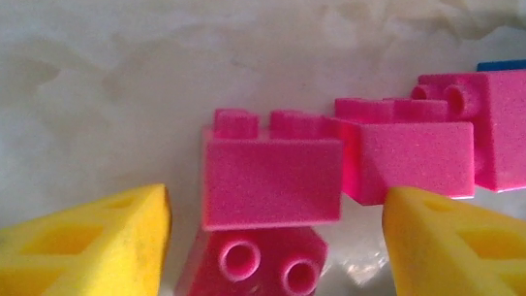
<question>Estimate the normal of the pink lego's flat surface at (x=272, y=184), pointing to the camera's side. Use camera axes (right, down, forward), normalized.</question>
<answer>x=0.15, y=0.14, z=-0.98</answer>
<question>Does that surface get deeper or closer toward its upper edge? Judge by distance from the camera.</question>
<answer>closer</answer>
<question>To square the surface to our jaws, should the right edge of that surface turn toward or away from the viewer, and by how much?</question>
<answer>turn it 10° toward the viewer</answer>
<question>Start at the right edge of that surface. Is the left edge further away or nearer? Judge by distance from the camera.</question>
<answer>nearer</answer>
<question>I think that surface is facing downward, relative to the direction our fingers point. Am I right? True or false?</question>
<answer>false</answer>
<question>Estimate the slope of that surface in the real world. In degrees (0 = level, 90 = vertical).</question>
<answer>3°</answer>
